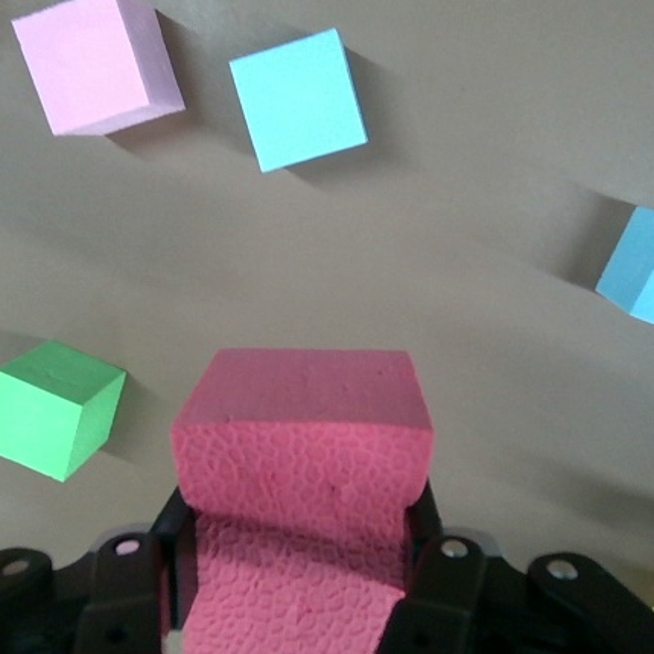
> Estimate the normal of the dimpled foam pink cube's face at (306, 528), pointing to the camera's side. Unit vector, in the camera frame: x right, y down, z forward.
x=-0.02, y=0.26, z=-0.97
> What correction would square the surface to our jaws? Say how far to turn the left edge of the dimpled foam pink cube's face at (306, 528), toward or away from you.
Turn it 1 degree away from me.
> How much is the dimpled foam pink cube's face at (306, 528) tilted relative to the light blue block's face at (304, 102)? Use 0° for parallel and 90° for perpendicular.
5 degrees.
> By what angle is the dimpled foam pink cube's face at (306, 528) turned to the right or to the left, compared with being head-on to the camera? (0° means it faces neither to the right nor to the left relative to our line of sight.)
3 degrees to the left.
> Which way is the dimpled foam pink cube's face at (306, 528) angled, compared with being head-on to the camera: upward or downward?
Downward.
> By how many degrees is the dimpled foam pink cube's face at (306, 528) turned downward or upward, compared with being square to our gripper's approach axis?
7 degrees downward.
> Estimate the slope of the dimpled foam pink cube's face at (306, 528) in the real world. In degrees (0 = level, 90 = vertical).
6 degrees.
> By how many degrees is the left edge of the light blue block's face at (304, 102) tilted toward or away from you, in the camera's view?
7 degrees away from me.
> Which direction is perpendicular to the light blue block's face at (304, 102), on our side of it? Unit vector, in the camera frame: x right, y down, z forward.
x=-0.09, y=0.31, z=-0.95
